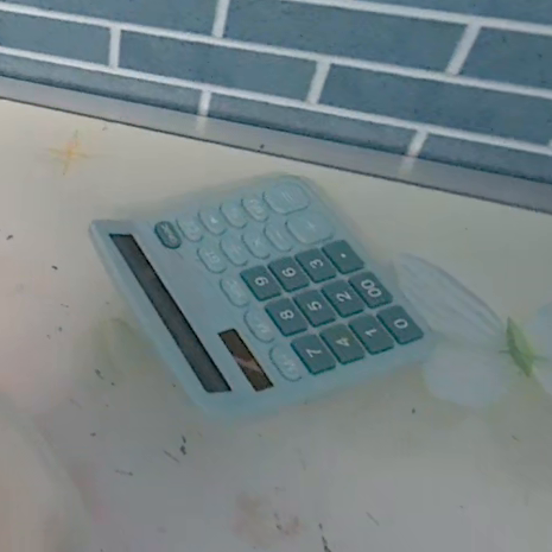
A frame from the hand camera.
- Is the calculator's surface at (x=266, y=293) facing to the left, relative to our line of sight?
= no
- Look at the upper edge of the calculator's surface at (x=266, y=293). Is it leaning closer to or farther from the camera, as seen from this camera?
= farther
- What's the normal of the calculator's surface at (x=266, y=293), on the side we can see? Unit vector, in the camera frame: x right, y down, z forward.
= (0.33, -0.57, -0.75)
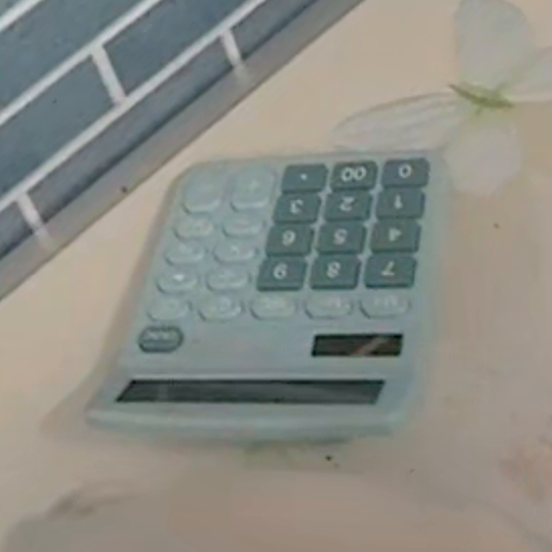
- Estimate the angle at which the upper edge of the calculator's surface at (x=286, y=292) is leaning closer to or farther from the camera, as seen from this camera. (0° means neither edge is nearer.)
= farther by 45°
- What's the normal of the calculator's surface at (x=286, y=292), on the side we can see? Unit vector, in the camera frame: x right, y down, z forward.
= (-0.22, -0.69, -0.69)
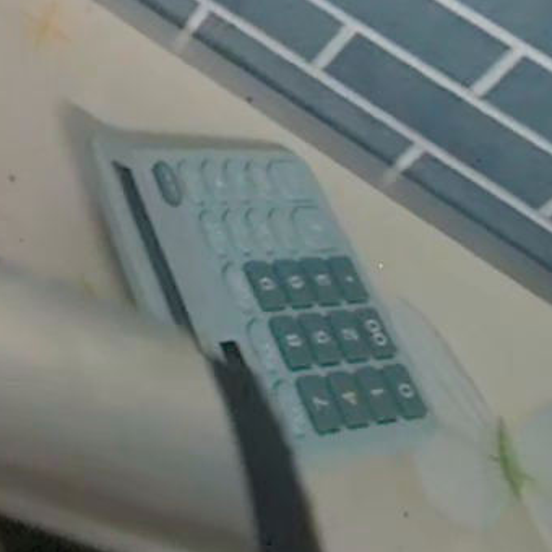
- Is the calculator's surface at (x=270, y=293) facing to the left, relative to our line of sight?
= no
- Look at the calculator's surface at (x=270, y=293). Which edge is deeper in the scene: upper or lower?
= upper
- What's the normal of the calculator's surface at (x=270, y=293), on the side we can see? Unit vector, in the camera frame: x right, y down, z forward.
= (0.61, -0.45, -0.66)
